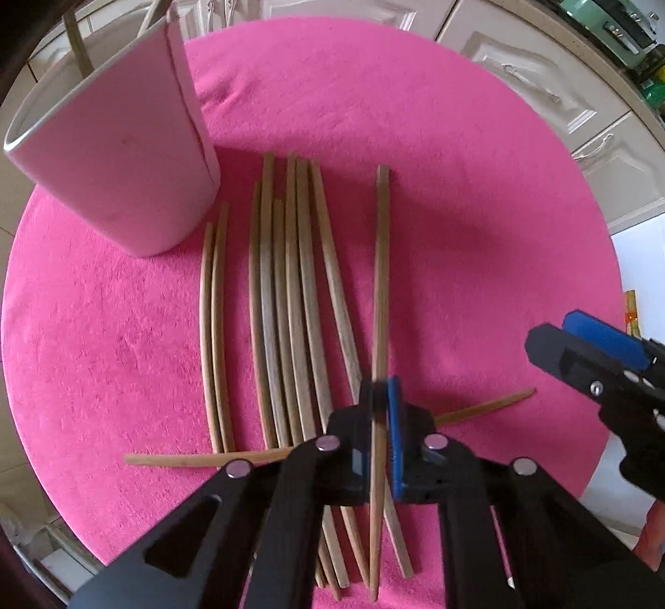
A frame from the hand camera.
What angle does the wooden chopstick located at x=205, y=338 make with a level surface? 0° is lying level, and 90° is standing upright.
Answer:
0 degrees
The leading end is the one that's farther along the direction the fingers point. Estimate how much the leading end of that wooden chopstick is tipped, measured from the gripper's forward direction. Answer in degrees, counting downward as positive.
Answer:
-67
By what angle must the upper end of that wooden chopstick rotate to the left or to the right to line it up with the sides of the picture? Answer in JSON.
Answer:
{"turn": "right", "degrees": 2}
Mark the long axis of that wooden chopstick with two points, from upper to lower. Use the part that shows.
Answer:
x=210, y=222 and x=218, y=452
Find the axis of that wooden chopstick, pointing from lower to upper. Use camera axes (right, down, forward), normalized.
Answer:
[-0.07, -0.98, 0.18]
